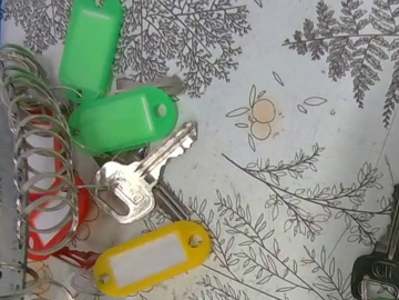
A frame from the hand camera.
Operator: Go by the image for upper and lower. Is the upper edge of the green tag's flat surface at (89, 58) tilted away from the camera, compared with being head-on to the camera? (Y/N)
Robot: Y
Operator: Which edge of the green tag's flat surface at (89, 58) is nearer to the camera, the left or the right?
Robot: the right edge
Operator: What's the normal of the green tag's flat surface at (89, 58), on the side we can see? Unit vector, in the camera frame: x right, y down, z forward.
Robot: x=-0.49, y=-0.11, z=-0.87
